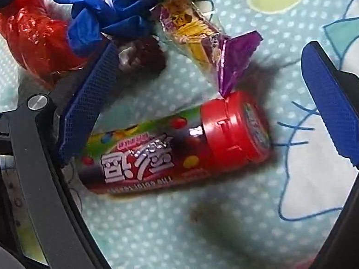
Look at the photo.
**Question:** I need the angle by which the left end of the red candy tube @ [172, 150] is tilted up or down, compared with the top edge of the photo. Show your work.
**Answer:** Ends: left [78, 172]; right [263, 116]
Result: Down by 17°

